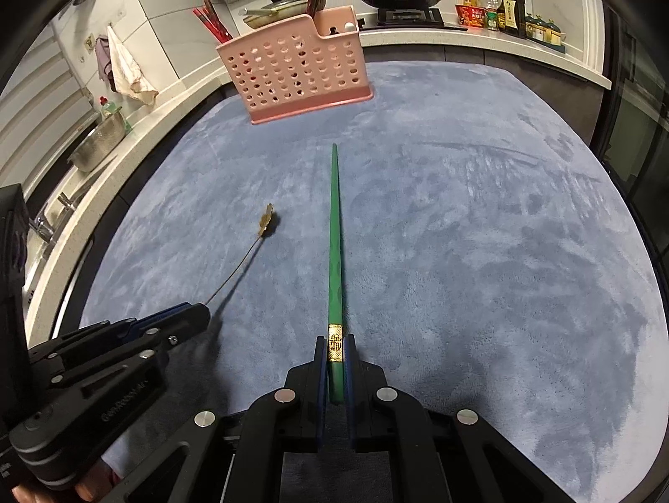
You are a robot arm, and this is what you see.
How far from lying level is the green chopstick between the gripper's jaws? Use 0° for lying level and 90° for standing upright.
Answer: 7 deg
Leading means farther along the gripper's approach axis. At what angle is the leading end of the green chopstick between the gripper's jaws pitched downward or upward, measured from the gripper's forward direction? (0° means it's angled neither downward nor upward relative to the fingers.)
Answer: up by 39 deg
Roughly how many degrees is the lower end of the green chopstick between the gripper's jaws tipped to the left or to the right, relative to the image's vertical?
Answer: 0 deg
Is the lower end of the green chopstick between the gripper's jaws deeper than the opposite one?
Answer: no
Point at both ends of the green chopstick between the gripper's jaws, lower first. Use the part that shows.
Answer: (336, 403) and (334, 144)
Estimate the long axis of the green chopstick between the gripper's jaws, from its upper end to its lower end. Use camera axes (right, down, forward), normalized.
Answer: x=0.00, y=0.73, z=-0.68
